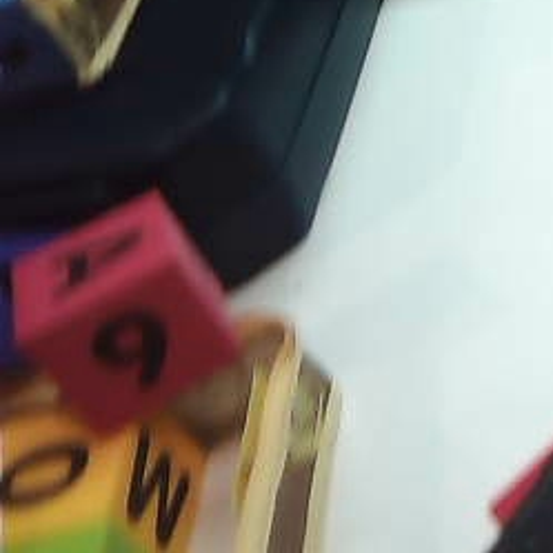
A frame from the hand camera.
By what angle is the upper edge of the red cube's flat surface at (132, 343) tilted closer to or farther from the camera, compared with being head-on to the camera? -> closer by 35 degrees
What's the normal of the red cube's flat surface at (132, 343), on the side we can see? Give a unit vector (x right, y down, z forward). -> (0.19, 0.53, -0.82)
